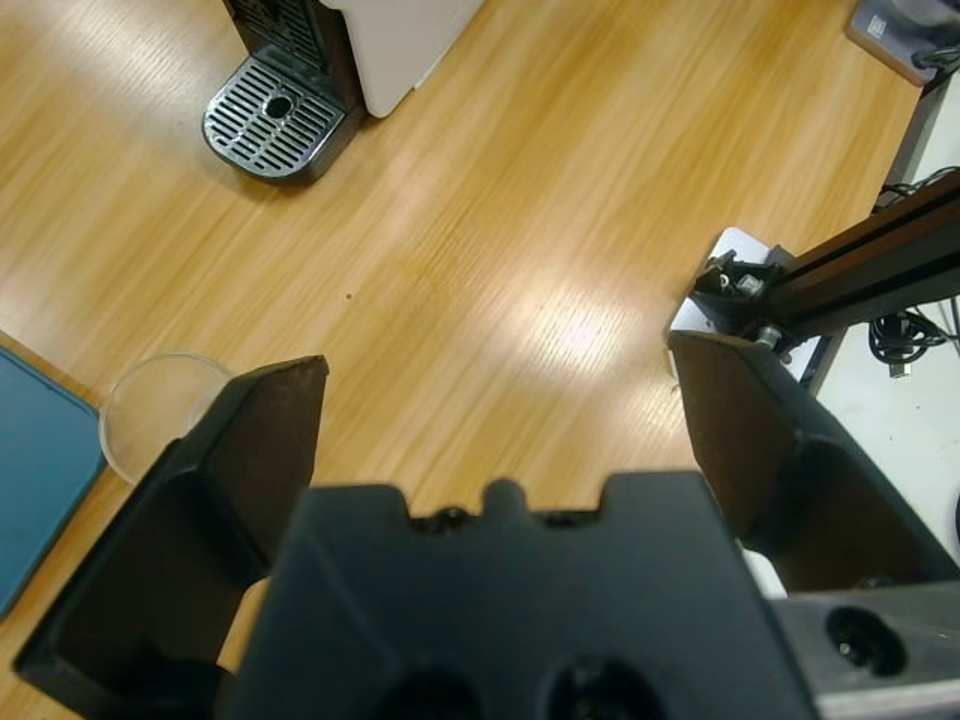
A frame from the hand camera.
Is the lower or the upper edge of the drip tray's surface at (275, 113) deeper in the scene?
Upper
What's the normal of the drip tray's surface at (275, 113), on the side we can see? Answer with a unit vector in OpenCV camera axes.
[0.09, -0.17, -0.98]
